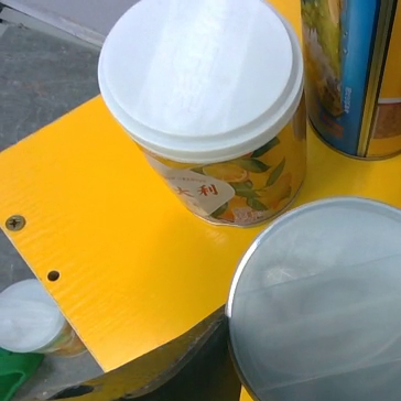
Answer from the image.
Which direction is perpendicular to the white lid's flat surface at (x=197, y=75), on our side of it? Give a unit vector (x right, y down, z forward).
(-0.23, -0.39, -0.89)
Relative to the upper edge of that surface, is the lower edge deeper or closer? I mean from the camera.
Closer
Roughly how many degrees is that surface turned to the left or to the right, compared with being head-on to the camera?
15° left
